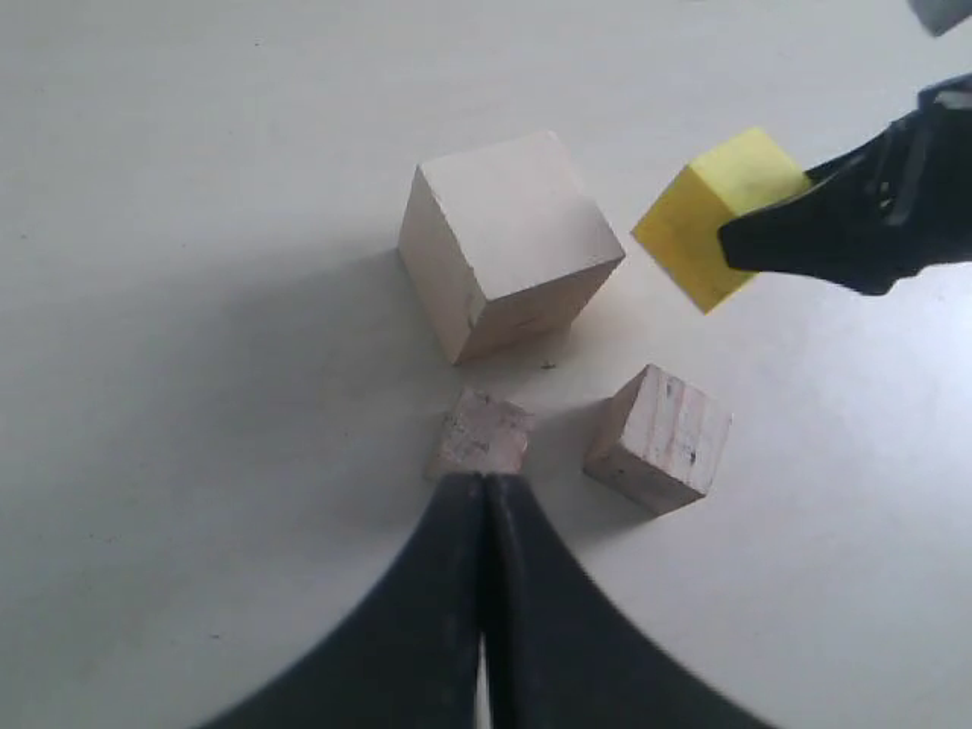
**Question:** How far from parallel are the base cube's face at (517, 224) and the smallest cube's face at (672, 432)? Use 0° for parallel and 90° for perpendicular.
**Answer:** 1°

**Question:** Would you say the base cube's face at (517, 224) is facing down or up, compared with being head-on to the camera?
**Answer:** up

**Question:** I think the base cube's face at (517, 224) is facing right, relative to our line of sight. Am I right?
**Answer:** yes

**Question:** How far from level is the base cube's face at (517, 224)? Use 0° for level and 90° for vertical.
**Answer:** 1°

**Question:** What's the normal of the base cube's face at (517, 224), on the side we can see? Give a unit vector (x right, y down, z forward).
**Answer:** x=0.25, y=-0.38, z=-0.89

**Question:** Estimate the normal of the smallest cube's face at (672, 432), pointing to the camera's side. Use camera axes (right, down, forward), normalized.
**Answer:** x=0.25, y=-0.39, z=-0.88

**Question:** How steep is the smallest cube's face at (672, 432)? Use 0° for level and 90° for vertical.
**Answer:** 1°

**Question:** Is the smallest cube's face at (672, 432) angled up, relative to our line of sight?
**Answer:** yes

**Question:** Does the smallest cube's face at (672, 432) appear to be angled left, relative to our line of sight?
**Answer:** no

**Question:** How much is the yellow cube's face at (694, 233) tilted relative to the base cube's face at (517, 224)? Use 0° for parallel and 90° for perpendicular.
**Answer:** 88°

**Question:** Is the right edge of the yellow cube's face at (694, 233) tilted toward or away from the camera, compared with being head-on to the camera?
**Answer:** toward

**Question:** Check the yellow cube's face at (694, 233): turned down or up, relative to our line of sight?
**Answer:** down

